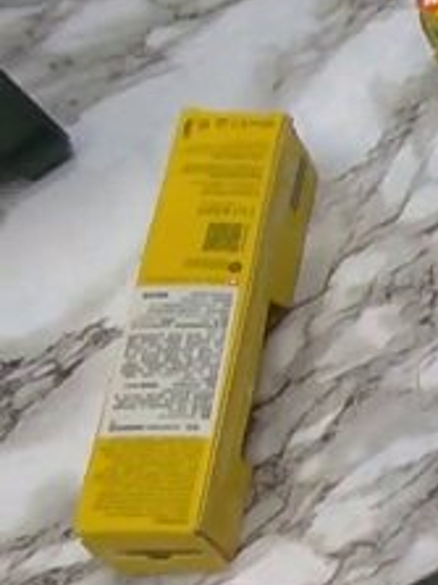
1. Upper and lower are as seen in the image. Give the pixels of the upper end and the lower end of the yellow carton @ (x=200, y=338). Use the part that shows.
(x=257, y=106) and (x=144, y=573)
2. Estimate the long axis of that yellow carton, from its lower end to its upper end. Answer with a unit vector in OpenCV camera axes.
[0.21, -0.87, 0.44]
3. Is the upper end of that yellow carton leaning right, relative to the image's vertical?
Yes.
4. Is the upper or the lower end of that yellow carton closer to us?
The lower end.
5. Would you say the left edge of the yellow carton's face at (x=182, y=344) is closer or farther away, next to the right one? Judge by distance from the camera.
Farther away.
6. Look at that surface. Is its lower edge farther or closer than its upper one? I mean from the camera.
Closer.
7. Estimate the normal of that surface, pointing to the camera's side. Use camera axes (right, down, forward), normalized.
[-0.38, -0.48, -0.79]
